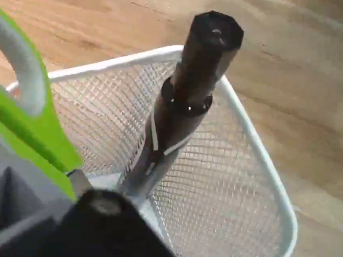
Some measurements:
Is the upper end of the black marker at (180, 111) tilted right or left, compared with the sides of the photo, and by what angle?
27 deg right
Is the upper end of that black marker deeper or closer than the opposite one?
closer
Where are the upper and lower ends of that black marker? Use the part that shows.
(225, 14) and (129, 202)
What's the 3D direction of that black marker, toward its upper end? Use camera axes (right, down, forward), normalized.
(0.24, -0.46, -0.85)
